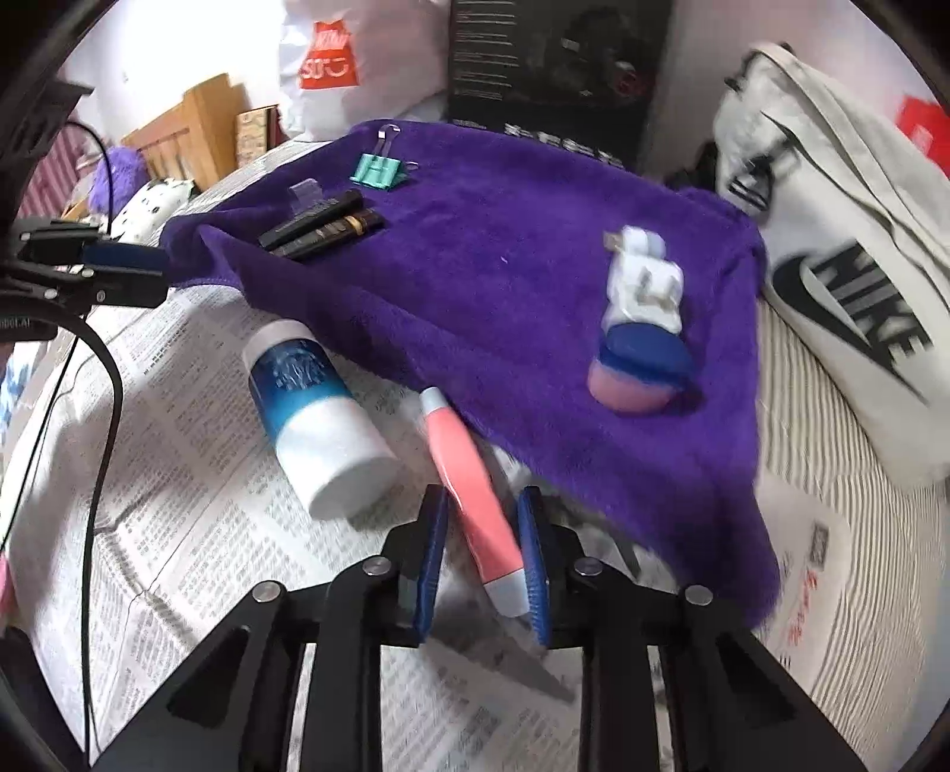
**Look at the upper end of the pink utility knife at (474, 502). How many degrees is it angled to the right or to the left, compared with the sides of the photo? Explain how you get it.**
Ends: upper (430, 387); lower (521, 615)
Result: Left by 22°

